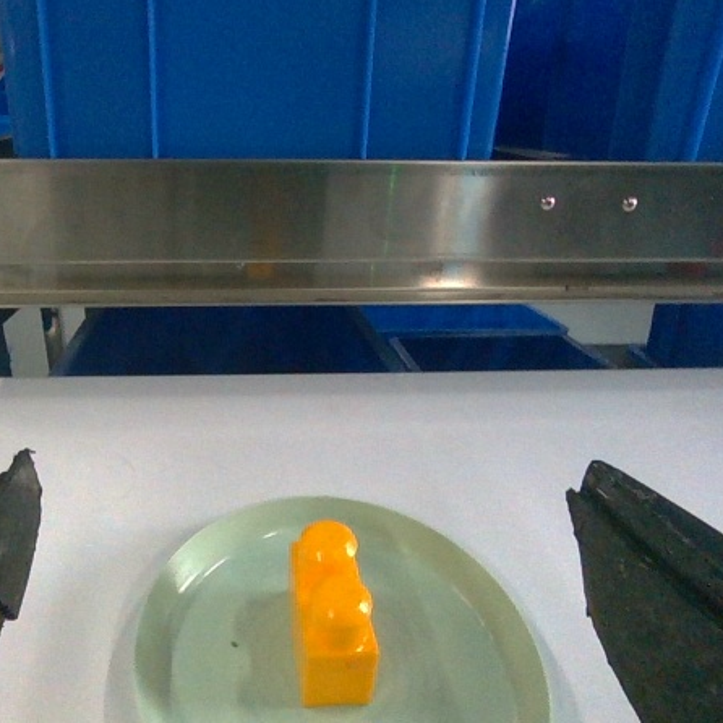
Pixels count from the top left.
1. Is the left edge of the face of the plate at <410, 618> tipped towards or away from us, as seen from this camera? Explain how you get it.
Normal (right, down, forward): (0.11, -0.84, -0.52)
Result: towards us
